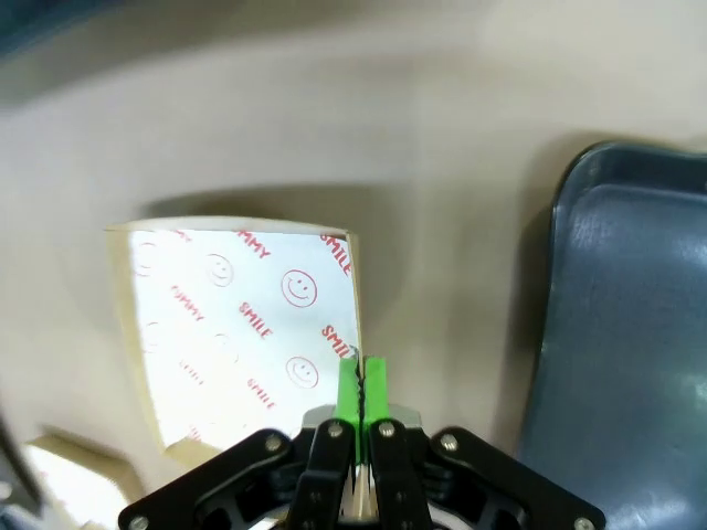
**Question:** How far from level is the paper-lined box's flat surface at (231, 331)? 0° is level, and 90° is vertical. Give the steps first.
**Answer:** Normal (right, down, forward): x=-0.22, y=0.30, z=-0.93
Up: x=-0.14, y=0.27, z=-0.95
Result: 5°

